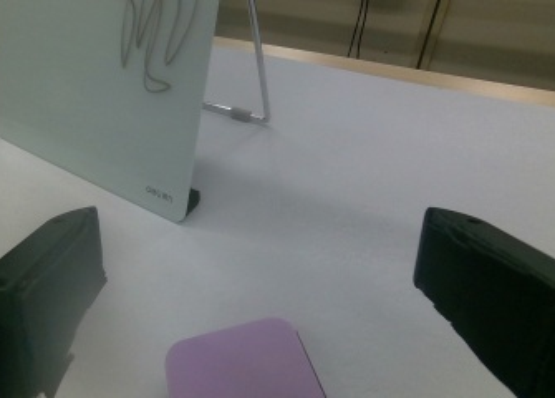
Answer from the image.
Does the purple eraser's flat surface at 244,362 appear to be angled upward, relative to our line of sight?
Yes
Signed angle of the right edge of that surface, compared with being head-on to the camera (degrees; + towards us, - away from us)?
-1
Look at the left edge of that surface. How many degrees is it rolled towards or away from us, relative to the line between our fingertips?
Away from us by 2°
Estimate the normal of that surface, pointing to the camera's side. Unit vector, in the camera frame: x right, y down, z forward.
x=0.08, y=-0.74, z=-0.66
